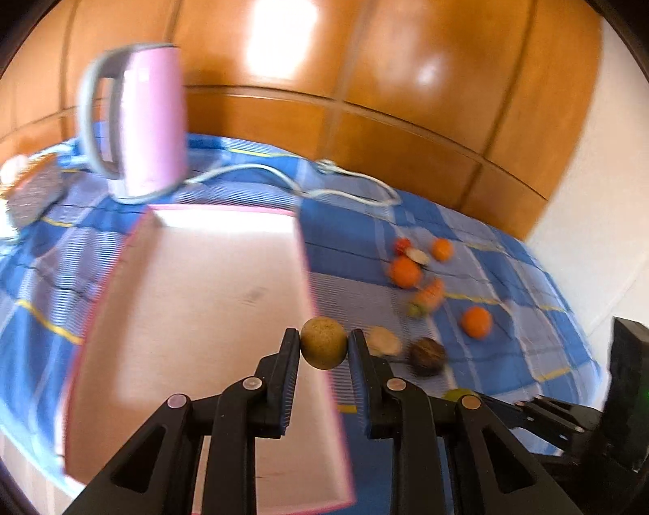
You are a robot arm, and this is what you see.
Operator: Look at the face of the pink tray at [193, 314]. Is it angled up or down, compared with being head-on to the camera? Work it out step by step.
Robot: Normal (right, down, forward): [0.25, -0.74, -0.63]
Result: Up
